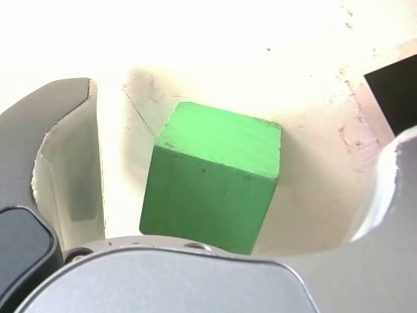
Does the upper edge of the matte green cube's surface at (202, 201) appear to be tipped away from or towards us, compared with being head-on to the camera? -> Towards
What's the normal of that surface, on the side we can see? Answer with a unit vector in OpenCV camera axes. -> (-0.18, 0.46, -0.87)
